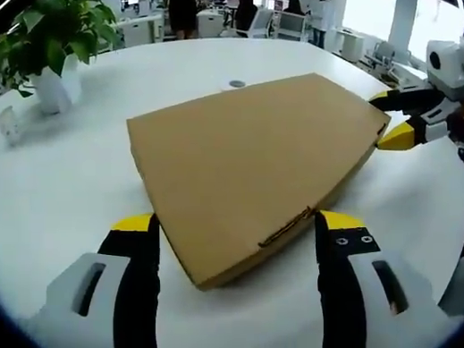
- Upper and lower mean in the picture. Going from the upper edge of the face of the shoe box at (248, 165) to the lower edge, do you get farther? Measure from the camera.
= No.
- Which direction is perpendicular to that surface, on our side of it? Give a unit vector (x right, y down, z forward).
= [0.05, -0.60, -0.80]
